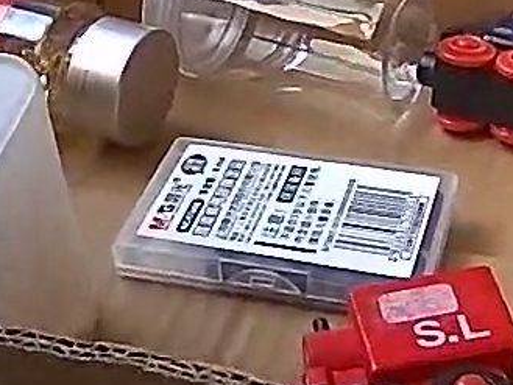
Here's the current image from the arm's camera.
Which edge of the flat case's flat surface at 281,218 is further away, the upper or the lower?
the upper edge
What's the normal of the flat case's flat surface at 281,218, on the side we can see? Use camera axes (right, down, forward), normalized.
[-0.06, -0.79, -0.61]
